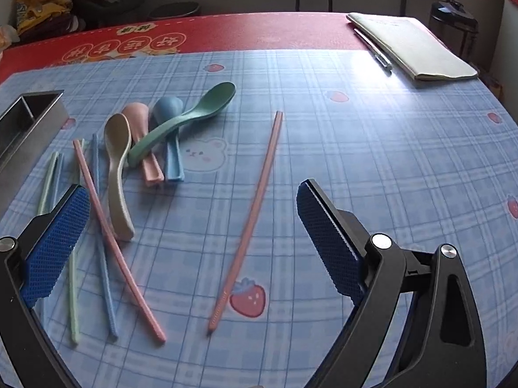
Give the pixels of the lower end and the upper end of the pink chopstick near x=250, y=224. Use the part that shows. x=209, y=332 and x=280, y=111
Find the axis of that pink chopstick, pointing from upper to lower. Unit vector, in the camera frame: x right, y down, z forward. x=-0.22, y=0.80, z=-0.55
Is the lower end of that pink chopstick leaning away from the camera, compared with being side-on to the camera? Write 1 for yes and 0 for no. 0
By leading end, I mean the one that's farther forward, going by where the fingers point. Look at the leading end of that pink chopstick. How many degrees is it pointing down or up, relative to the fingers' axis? 27 degrees up
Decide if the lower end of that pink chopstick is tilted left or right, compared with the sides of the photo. left
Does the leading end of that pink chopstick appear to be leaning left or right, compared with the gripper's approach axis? right
